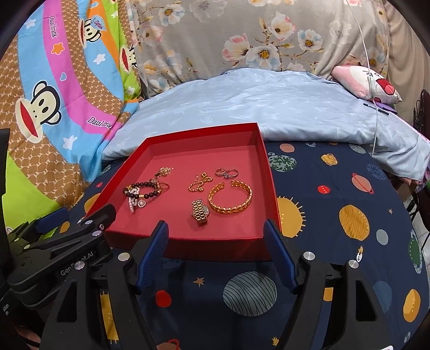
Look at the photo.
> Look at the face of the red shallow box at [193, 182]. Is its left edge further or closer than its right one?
further
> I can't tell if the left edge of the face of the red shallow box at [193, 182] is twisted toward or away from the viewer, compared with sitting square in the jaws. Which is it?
away from the viewer
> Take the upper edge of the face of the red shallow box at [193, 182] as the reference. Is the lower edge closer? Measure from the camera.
yep
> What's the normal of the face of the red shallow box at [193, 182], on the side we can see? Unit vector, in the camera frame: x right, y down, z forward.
(-0.18, -0.77, -0.61)
